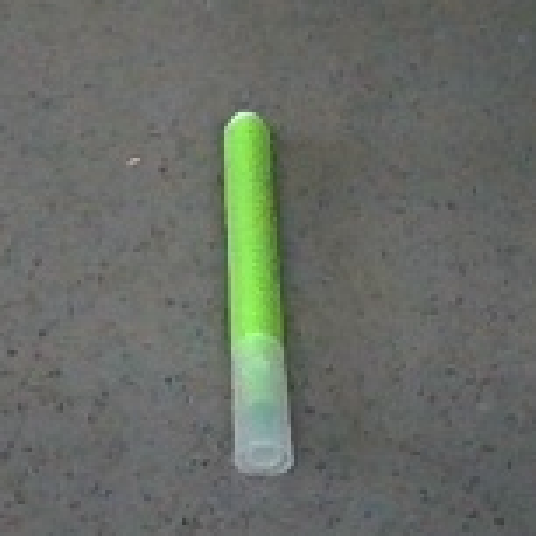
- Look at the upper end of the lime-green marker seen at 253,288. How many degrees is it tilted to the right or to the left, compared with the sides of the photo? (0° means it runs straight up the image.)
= 3° to the left
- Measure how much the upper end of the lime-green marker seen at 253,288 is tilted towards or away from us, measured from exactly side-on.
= 42° away from us
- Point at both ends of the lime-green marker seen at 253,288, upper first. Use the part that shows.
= 243,113 and 264,475
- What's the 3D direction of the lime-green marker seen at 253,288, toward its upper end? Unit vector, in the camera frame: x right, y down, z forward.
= [-0.04, -0.74, 0.67]
